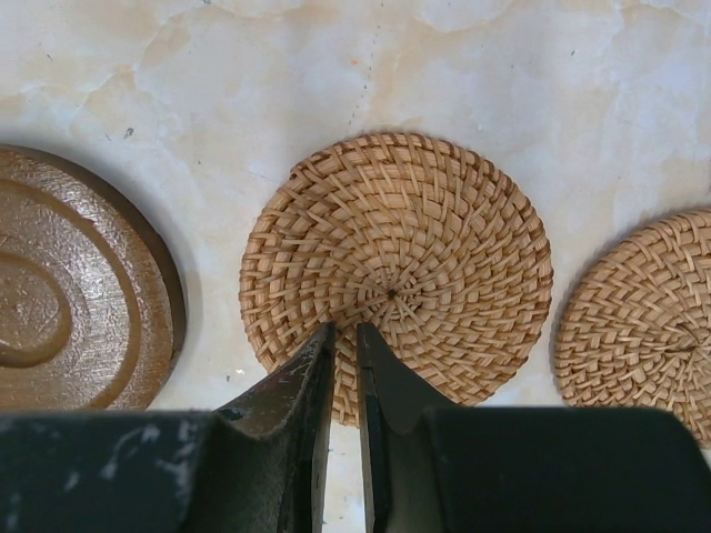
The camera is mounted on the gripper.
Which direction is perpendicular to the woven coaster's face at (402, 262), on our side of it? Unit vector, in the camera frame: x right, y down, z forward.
(0.03, 0.25, -0.97)

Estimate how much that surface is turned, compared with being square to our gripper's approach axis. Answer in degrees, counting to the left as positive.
-2

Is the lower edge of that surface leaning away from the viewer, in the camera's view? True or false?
true

